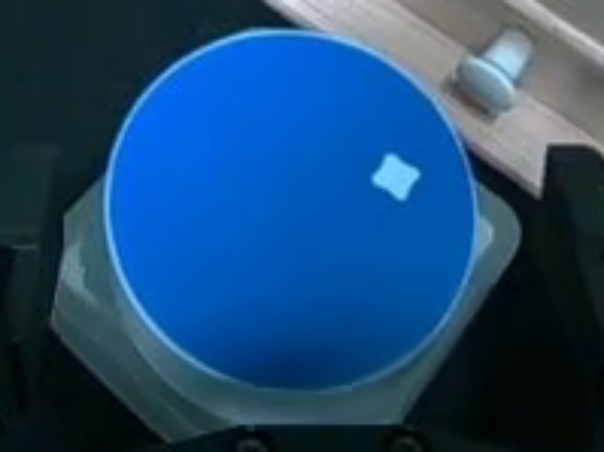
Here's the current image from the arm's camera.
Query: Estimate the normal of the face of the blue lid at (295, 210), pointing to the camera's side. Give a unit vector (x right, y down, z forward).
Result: [0.06, -0.36, -0.93]
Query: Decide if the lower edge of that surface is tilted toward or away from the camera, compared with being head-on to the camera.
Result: Toward.
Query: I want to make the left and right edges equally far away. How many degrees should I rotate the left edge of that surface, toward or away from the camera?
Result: Turn it away from the camera by 4°.
